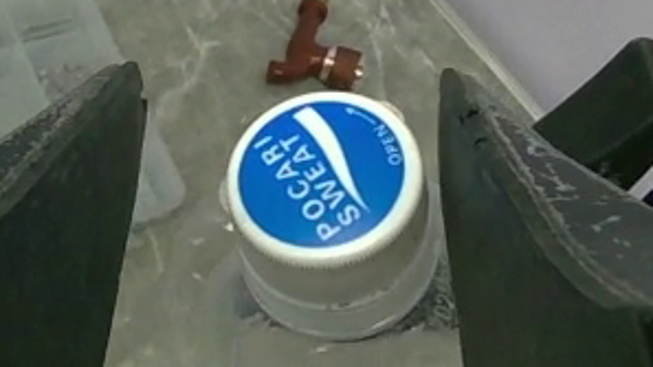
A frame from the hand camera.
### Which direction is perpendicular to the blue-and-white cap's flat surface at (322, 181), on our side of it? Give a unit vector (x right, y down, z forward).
x=-0.14, y=-0.45, z=-0.88

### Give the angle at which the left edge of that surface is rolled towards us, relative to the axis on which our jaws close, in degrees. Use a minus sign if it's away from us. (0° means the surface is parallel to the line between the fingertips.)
-8

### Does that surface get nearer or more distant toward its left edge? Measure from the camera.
More distant

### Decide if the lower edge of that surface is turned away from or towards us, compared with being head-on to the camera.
Towards

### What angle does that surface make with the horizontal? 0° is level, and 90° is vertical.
30 degrees

